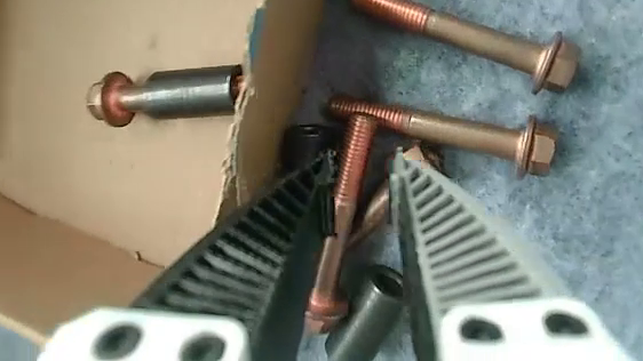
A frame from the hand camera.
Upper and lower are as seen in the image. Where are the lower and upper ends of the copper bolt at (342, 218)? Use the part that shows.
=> (319, 334) and (363, 115)
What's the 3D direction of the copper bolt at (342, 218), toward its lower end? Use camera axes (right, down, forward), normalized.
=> (-0.18, 0.95, 0.26)
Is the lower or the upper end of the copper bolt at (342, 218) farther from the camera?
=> the lower end
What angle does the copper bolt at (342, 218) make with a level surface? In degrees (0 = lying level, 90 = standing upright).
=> 4 degrees
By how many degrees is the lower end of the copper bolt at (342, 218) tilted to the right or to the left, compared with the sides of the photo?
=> 11 degrees to the left
